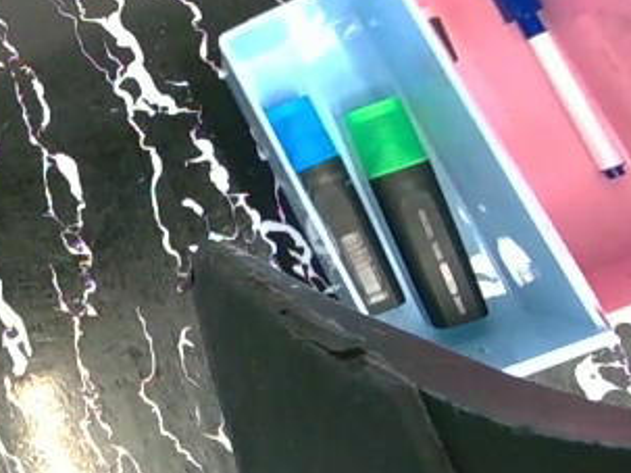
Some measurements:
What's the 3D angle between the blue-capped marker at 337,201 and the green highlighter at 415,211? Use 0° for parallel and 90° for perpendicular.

4°

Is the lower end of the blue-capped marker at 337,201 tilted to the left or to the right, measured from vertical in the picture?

To the right

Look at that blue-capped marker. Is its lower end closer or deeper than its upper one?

Deeper

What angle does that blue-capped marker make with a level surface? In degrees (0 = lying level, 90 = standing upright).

8°

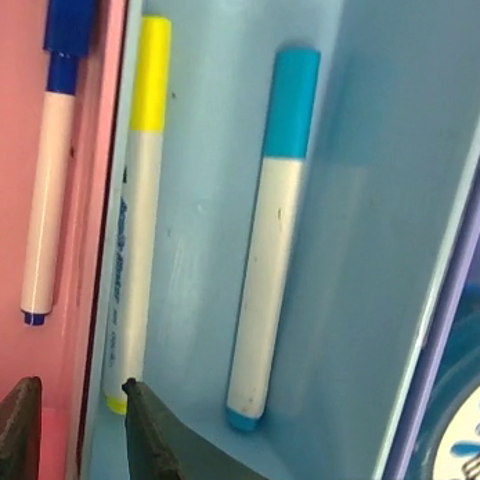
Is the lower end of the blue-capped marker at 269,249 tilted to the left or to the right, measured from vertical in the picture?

To the left

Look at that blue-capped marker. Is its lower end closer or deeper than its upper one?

Deeper

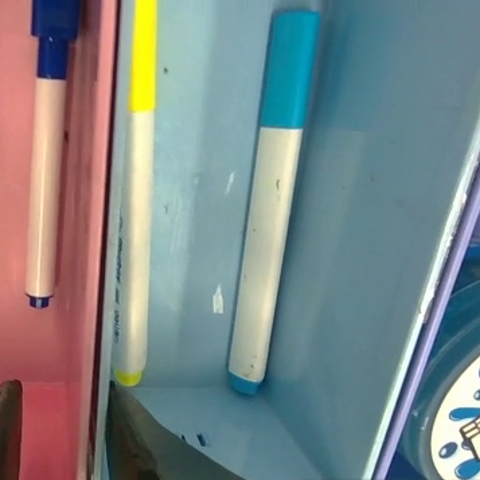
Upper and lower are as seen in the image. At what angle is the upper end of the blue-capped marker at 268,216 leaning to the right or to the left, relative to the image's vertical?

8° to the right

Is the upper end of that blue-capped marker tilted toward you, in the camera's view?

Yes

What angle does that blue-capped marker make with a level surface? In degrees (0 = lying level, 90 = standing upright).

3°

